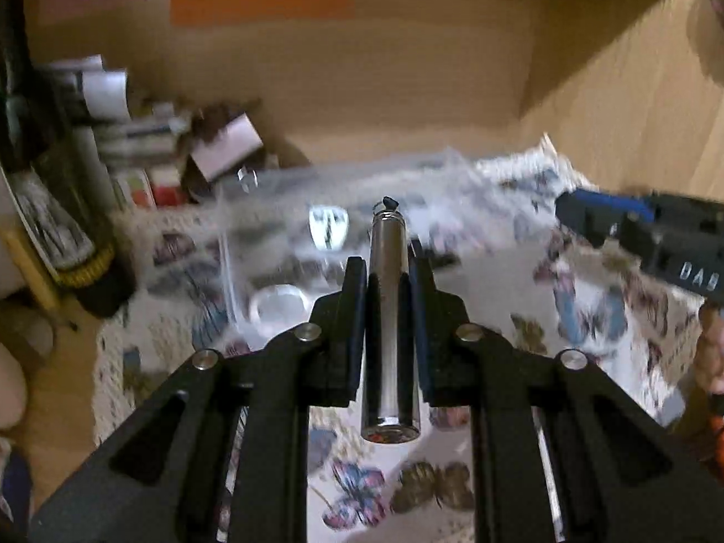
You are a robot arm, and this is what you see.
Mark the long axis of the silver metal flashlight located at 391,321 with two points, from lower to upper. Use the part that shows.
393,443 and 389,197
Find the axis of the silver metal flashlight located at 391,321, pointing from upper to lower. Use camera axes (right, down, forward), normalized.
(-0.05, 0.75, -0.66)
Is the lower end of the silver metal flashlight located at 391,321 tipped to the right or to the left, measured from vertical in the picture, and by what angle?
1° right.
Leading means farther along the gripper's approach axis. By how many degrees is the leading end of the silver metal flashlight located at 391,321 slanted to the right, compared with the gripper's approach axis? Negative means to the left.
0
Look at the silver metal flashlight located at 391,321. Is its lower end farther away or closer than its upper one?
Closer.
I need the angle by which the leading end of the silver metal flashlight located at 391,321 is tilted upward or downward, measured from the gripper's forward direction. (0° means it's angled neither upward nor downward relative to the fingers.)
18° up.
